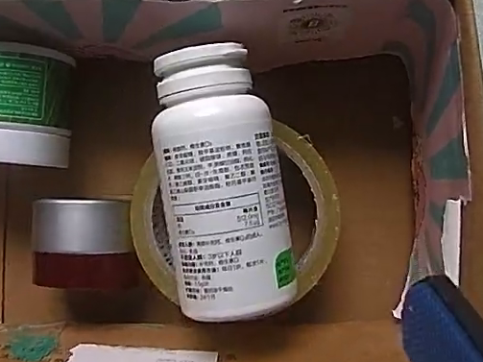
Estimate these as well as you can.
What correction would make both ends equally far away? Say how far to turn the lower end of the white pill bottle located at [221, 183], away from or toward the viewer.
turn it toward the viewer by 1 degree
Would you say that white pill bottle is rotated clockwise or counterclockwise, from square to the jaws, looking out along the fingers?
CCW
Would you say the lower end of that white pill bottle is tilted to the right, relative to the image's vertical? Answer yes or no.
yes
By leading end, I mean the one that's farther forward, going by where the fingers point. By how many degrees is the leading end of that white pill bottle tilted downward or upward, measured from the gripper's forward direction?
up by 68 degrees
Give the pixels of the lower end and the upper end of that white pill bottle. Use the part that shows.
[244, 320] and [196, 45]
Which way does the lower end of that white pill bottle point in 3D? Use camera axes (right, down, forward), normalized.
[0.18, 0.98, 0.02]
